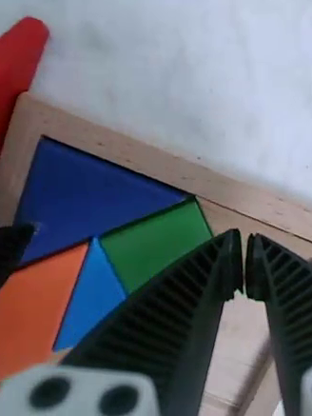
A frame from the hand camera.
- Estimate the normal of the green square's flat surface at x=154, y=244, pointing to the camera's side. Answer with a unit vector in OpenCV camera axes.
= [-0.17, 0.28, -0.94]
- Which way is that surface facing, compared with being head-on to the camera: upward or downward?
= Down.
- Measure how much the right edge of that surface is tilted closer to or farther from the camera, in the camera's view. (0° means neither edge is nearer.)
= Closer by 11°.
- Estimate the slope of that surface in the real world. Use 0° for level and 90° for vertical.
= 2°.
